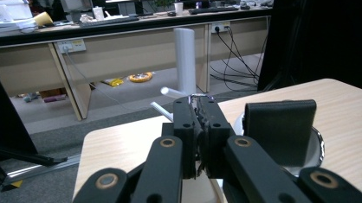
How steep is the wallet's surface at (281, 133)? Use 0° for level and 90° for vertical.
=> 76 deg
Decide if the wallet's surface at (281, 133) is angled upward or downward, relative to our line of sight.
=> Downward
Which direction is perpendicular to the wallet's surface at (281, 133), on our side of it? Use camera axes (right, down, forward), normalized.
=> (-0.03, 0.26, -0.96)
